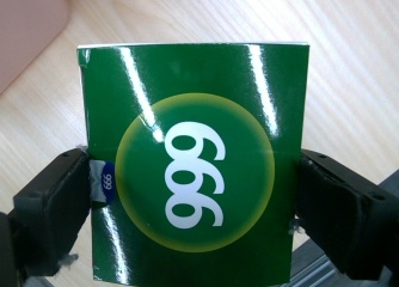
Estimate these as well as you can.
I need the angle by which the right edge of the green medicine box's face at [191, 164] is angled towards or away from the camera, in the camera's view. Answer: 2 deg away from the camera
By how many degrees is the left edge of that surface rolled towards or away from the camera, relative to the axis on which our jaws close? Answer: 4 deg away from the camera
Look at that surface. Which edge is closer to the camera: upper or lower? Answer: The upper edge
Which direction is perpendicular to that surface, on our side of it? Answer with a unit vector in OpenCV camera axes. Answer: (0.06, 0.17, -0.98)
